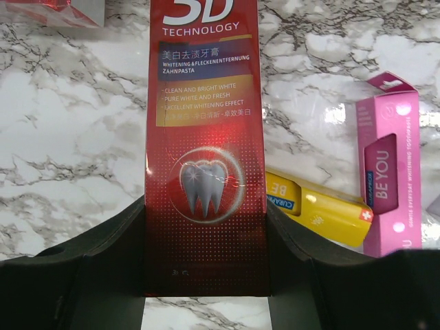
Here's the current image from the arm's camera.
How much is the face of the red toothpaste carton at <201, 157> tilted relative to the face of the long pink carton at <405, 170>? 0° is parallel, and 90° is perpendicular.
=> 17 deg
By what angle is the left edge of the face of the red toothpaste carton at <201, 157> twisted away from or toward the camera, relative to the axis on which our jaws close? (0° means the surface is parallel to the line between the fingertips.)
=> 4 deg away
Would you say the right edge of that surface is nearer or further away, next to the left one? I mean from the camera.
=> Nearer
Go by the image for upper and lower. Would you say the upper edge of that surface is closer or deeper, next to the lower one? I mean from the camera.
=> Deeper
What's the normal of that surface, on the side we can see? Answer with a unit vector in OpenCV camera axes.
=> (-0.08, -0.17, -0.98)
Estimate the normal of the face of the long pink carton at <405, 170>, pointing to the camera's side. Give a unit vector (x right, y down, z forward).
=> (-0.14, 0.12, -0.98)
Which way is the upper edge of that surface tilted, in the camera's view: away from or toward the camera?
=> Toward
